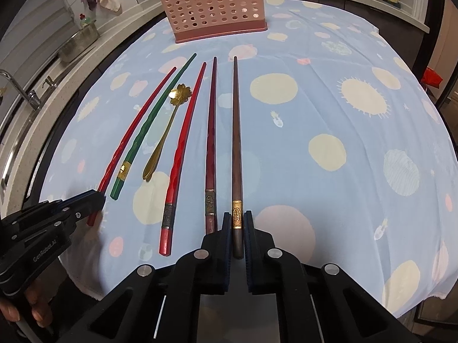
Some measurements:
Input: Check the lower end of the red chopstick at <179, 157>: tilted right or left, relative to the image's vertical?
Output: Left
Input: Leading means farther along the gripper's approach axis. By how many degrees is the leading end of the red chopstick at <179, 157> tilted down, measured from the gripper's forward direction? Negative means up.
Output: -49
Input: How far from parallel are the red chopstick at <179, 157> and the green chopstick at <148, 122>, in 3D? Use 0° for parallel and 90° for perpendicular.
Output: 11 degrees
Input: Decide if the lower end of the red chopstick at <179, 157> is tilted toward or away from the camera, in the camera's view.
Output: Toward the camera
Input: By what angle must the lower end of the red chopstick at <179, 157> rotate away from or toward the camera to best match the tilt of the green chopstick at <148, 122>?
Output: Turn it away from the camera by 7 degrees
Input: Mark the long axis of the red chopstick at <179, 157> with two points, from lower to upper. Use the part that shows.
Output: <164, 255> and <205, 62>
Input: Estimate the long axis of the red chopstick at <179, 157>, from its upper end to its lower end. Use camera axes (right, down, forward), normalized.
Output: (-0.05, 0.89, -0.45)
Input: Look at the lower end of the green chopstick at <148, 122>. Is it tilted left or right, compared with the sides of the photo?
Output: Left
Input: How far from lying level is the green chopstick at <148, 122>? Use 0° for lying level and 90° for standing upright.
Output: 0 degrees
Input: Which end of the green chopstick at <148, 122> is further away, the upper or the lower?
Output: The upper end
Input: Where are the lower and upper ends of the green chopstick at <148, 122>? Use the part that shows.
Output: <112, 199> and <196, 53>
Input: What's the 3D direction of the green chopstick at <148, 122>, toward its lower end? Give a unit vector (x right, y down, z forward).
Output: (-0.24, 0.89, -0.39)
